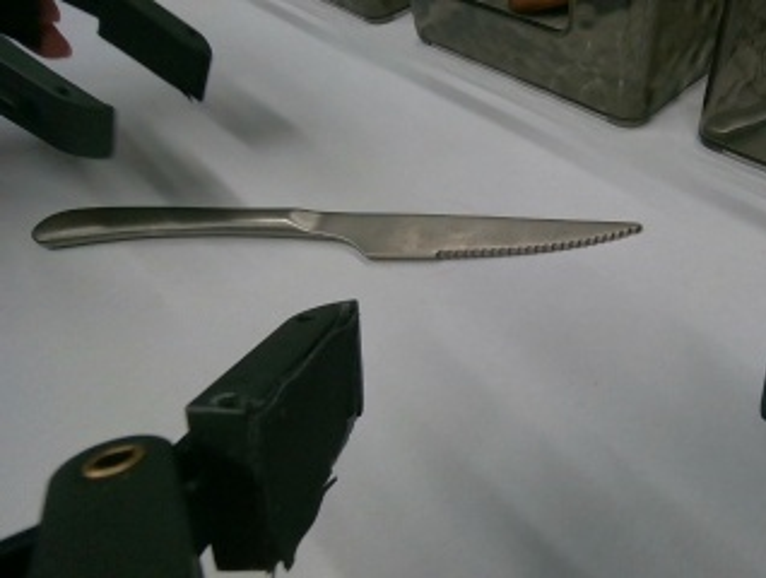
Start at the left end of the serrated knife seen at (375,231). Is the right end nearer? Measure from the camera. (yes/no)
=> yes
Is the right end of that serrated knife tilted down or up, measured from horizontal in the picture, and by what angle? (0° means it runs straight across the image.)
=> 3° down
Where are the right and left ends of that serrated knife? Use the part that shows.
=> (638,244) and (33,214)
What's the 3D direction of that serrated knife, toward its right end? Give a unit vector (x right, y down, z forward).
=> (0.93, 0.06, -0.36)
